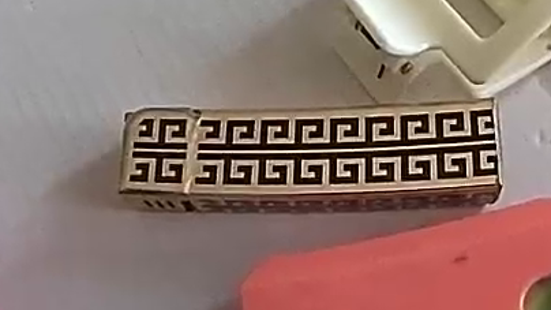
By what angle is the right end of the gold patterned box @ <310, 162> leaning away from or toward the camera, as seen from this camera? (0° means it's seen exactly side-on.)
Toward by 6°.

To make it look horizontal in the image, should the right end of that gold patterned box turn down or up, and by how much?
Turn it down by 1°.

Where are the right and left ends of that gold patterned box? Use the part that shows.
<500, 153> and <120, 158>

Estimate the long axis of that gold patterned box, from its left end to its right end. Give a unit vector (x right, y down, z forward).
[0.99, 0.00, -0.14]

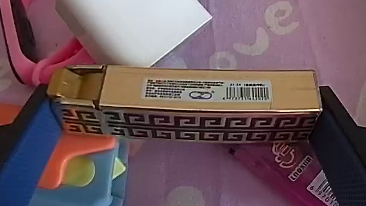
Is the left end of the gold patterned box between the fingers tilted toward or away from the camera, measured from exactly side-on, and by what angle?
Away by 3°.

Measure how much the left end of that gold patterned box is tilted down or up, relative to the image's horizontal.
Up by 2°.

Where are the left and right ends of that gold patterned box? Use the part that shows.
<46, 96> and <320, 106>

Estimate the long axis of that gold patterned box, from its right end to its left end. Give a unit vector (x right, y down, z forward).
[-1.00, -0.04, 0.05]

